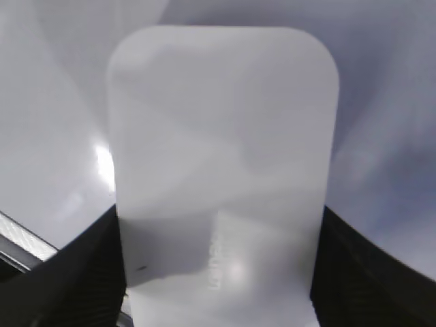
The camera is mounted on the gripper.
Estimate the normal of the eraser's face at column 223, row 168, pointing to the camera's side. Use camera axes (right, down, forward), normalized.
x=-0.04, y=0.37, z=-0.93
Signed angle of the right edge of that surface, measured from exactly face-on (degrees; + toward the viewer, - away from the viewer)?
2
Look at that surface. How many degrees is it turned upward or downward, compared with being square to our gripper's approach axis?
5 degrees upward
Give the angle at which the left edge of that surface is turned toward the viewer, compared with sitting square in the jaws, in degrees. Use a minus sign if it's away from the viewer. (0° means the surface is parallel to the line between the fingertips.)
-4
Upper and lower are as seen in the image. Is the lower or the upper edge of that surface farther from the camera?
the lower edge
